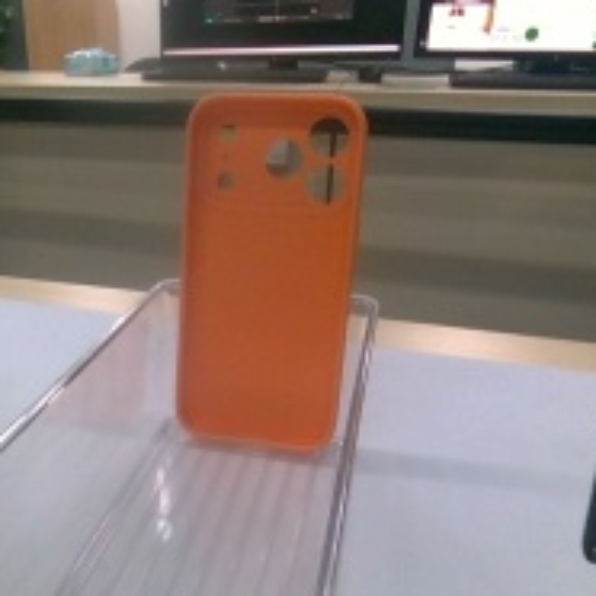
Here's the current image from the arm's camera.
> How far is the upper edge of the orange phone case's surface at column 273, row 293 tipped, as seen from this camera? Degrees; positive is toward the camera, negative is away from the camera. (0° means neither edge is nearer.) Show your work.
Normal (right, down, forward): [-0.10, 0.12, -0.99]
Result: 7
